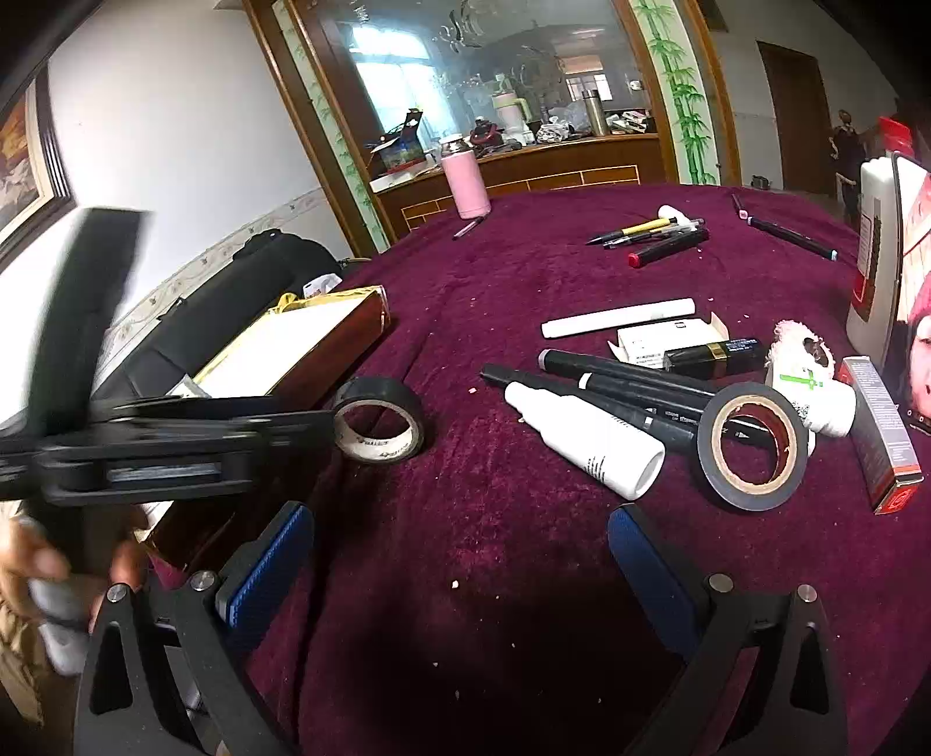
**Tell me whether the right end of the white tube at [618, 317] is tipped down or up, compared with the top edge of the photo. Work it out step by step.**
Ends: right [695, 306]; left [542, 331]
Result: Up

